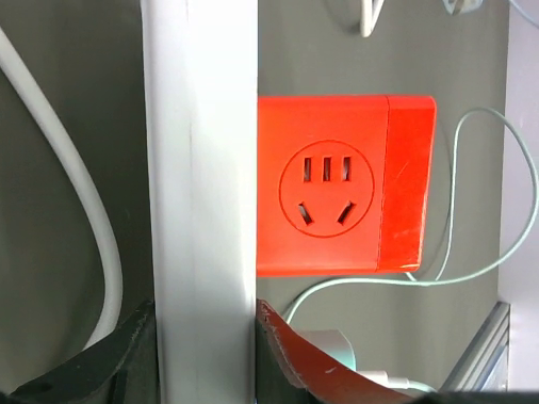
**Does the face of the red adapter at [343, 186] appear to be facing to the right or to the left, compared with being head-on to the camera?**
to the right

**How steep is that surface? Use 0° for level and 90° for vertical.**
40 deg

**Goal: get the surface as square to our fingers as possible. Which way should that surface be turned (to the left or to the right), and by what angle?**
turn it to the left by 4 deg

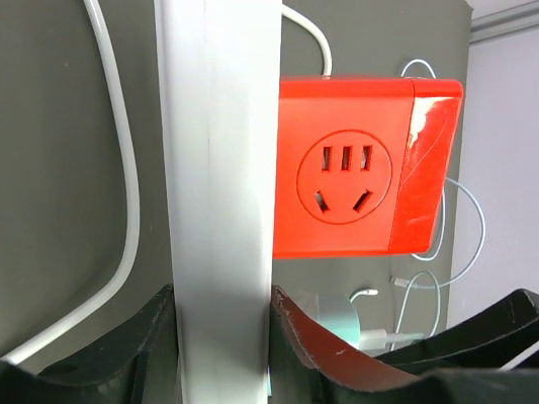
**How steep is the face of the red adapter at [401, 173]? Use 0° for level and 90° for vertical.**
43 deg

